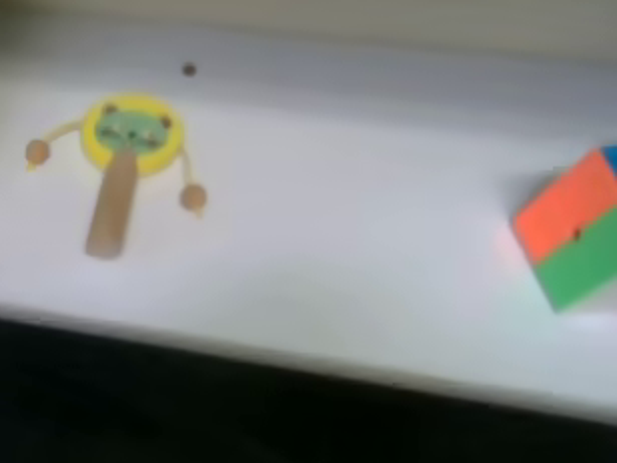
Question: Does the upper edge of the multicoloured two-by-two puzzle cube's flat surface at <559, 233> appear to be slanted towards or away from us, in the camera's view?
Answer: towards

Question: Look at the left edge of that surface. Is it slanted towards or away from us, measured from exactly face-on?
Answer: away

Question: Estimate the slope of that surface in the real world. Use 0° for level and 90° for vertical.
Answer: 90 degrees

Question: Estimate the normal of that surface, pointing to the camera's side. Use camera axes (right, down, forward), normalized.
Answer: x=-0.88, y=0.11, z=-0.46

